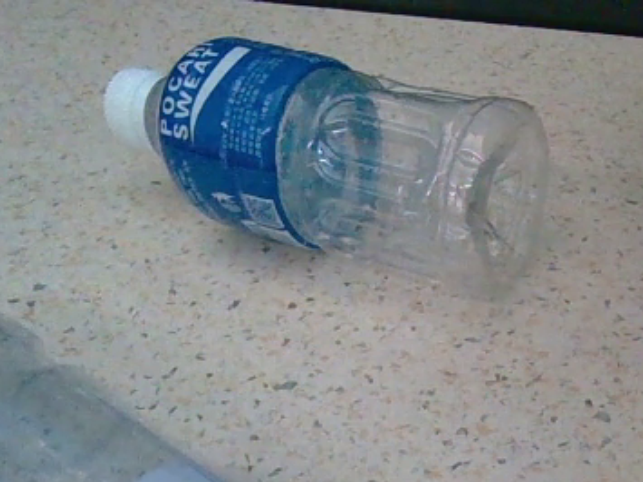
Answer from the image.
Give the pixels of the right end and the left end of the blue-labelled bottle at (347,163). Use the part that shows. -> (543,219) and (107,94)
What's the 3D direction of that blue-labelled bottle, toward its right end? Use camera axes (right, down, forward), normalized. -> x=0.92, y=0.23, z=-0.32
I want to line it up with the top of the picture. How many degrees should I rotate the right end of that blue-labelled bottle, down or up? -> Turn it up by 16°.
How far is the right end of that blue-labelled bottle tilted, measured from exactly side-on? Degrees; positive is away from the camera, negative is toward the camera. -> -19
